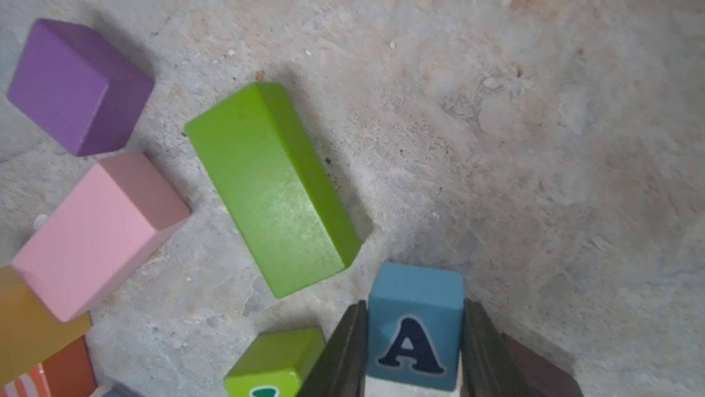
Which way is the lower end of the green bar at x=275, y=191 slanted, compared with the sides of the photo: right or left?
Right.
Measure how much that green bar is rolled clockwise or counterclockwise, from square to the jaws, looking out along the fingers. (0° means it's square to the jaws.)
26° counterclockwise.
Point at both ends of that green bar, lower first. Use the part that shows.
x=320, y=286 and x=227, y=92
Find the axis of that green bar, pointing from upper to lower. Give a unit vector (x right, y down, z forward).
(0.44, 0.88, 0.17)
